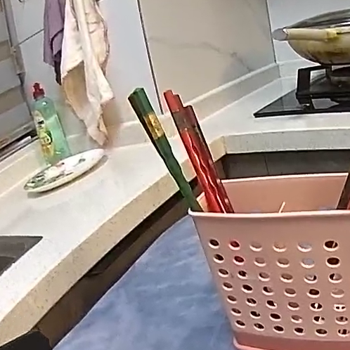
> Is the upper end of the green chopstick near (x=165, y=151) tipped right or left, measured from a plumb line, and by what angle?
left by 12 degrees
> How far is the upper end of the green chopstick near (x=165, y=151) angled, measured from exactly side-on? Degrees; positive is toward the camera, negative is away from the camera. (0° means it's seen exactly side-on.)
10
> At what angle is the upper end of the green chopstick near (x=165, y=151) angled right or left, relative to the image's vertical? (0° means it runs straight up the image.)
left by 28 degrees
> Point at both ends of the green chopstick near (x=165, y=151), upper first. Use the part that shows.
(x=134, y=89) and (x=198, y=213)
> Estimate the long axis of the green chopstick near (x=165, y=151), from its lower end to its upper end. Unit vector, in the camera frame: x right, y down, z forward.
(-0.48, -0.85, -0.23)
